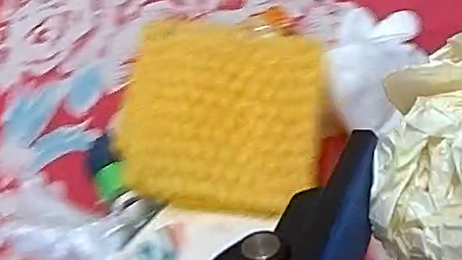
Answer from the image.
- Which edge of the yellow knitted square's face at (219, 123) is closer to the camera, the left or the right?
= The right edge.
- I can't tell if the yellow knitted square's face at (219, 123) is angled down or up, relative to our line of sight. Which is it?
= Up.
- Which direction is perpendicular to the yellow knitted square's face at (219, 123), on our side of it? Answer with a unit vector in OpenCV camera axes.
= x=-0.13, y=-0.31, z=-0.94
